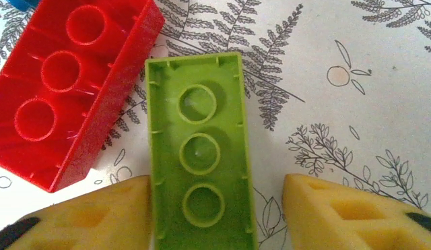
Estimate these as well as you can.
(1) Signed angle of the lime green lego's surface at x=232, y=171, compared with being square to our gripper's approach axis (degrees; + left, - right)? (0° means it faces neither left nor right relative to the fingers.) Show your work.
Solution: Normal (right, down, forward): x=-0.04, y=0.05, z=-1.00
Fingers: x=0.00, y=-0.54, z=0.84
Result: 2
